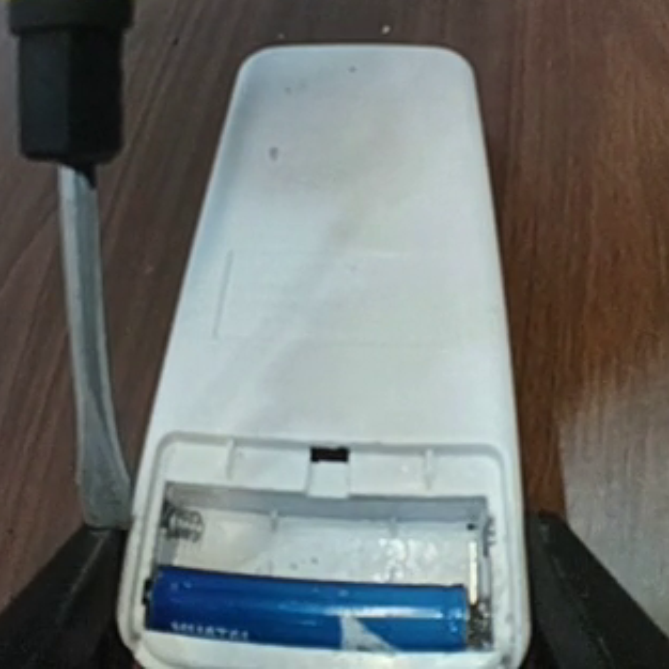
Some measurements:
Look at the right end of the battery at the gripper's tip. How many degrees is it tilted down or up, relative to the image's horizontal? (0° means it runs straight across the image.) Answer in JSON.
{"direction": "down", "degrees": 5}

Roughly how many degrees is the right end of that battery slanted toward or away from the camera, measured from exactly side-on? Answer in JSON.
{"direction": "toward", "degrees": 4}

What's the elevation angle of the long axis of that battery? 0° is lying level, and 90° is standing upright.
24 deg

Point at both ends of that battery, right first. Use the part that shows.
(x=469, y=621) and (x=148, y=596)

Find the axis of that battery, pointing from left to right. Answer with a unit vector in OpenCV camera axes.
(1.00, 0.05, -0.06)

